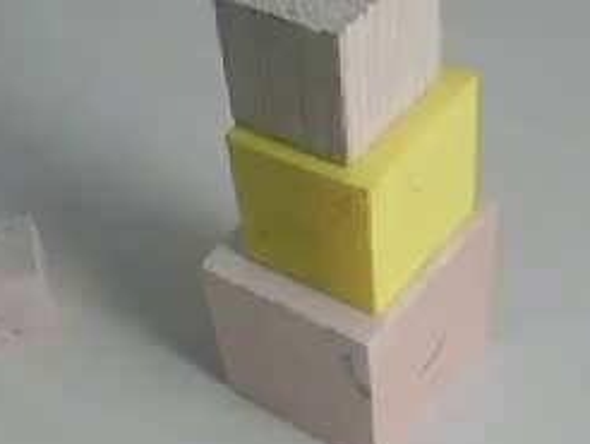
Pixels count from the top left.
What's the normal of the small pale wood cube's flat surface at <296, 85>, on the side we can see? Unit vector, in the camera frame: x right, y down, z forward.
x=-0.60, y=0.61, z=-0.52

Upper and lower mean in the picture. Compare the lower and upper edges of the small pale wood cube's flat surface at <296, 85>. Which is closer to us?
the upper edge

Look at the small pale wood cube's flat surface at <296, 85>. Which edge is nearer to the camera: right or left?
the right edge

